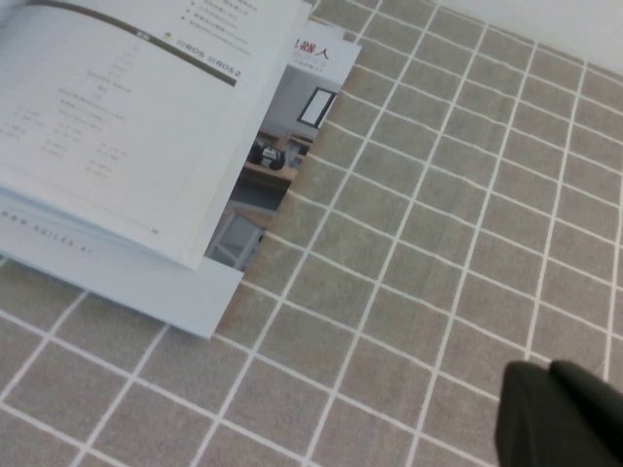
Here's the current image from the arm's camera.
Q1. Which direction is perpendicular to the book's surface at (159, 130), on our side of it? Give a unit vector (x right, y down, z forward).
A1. x=0.43, y=-0.51, z=-0.75

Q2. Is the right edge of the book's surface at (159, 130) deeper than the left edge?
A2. Yes

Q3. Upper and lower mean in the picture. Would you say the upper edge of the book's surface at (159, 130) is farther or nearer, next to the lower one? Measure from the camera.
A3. Farther

